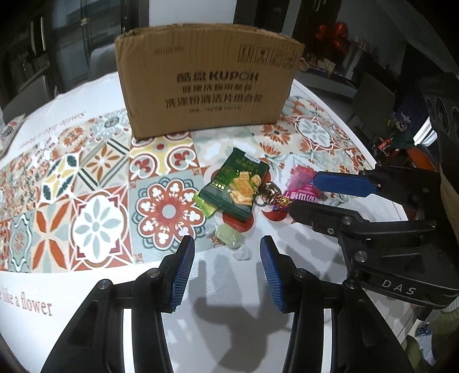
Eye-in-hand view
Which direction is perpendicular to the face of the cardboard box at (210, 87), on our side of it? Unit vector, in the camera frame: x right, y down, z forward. x=0.30, y=0.83, z=-0.47
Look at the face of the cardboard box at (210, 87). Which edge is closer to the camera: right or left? Left.
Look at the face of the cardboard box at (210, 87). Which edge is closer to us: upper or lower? Upper.
